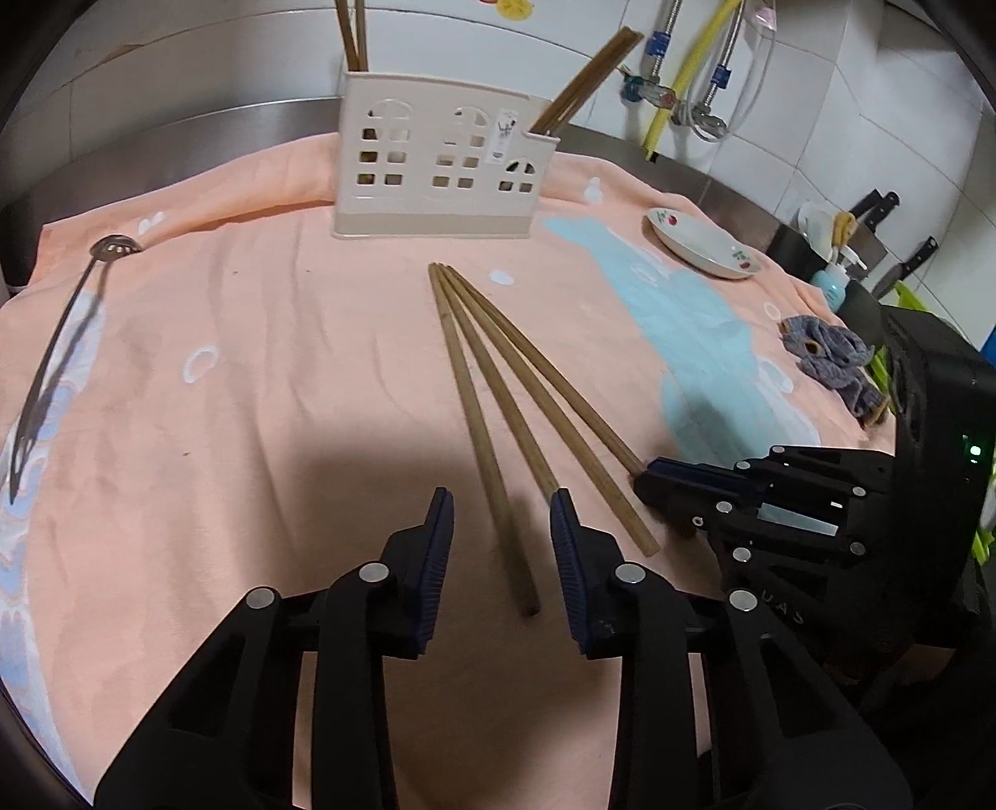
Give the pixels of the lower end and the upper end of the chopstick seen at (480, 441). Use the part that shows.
(532, 615) and (433, 264)

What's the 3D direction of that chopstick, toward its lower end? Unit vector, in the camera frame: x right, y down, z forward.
x=0.25, y=0.75, z=-0.61

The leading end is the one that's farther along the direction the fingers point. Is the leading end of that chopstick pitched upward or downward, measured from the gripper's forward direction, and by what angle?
Up by 36°.

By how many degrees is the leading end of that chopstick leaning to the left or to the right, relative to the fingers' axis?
Left by 18°.

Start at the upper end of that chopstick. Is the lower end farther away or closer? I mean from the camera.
Closer.

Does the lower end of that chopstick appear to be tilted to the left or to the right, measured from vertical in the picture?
Right.

